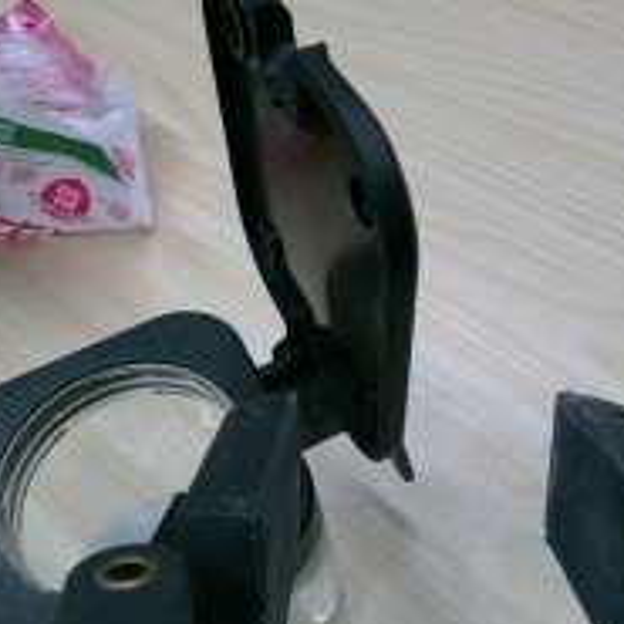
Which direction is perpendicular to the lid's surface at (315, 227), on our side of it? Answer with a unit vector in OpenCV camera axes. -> x=-0.92, y=0.34, z=-0.21
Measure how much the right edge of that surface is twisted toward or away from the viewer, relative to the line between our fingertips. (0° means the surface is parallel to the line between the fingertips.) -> toward by 64°
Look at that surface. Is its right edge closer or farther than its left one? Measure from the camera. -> closer
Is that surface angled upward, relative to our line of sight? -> no
